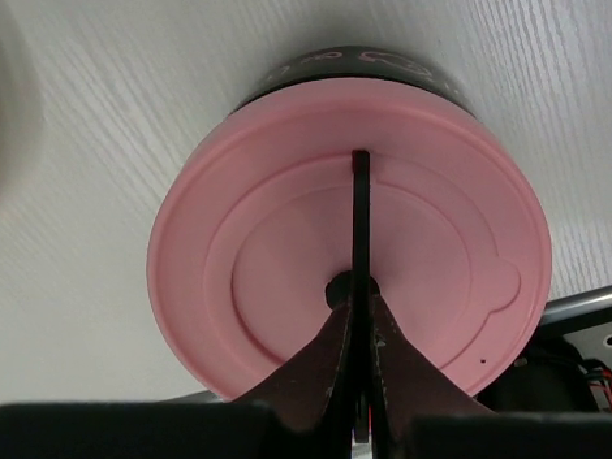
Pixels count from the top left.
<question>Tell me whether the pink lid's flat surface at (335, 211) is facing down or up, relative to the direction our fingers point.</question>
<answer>Up.</answer>
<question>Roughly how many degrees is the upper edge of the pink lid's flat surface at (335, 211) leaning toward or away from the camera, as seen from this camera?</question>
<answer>Toward by 26°.</answer>
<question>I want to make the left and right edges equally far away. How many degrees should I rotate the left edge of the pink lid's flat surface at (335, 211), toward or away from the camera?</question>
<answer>Turn it toward the camera by 4°.</answer>
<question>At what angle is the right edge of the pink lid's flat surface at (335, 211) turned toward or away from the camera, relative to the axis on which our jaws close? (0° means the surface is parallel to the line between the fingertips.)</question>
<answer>0°.</answer>
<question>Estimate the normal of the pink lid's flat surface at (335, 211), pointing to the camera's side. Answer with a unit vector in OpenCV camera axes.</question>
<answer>[-0.11, 0.46, -0.88]</answer>
